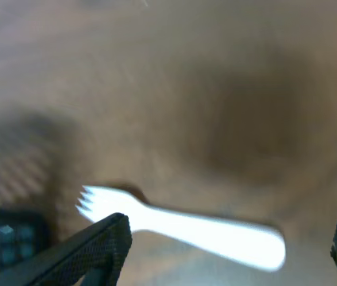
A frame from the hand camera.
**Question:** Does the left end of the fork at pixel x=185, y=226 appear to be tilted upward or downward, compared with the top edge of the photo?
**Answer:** up

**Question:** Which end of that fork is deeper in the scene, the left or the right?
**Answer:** left

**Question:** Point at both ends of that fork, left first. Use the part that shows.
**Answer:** x=80, y=192 and x=285, y=257

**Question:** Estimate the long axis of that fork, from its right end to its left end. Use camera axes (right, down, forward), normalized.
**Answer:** [-0.90, -0.25, 0.37]

